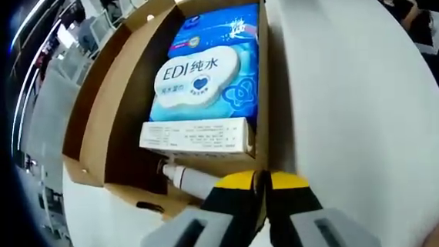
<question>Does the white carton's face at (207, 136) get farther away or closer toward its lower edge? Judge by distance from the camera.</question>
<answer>closer</answer>
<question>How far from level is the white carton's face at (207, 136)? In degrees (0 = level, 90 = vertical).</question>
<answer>4 degrees</answer>
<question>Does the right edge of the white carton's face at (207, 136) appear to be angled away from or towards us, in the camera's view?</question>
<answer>towards us</answer>
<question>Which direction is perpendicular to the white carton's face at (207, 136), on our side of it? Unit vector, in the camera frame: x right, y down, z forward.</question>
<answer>x=-0.37, y=-0.43, z=-0.82</answer>
